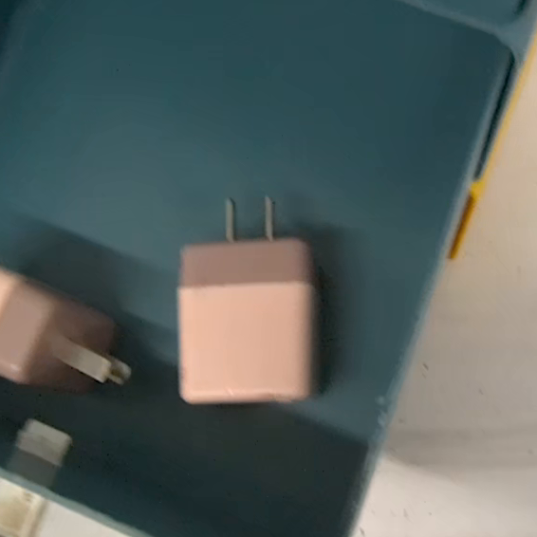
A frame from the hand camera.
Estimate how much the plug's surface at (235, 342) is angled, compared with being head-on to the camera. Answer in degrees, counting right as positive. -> -14
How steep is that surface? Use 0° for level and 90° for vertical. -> 17 degrees.
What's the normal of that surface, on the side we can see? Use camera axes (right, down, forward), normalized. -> [-0.20, -0.05, -0.98]
